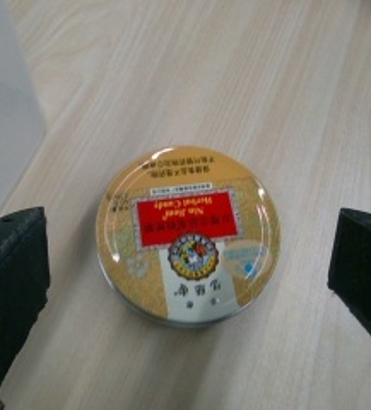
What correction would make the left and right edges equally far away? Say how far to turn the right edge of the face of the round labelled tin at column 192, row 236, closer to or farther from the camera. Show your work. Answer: Normal (right, down, forward): [0.10, -0.38, -0.92]
Result: turn it closer to the camera by 7 deg
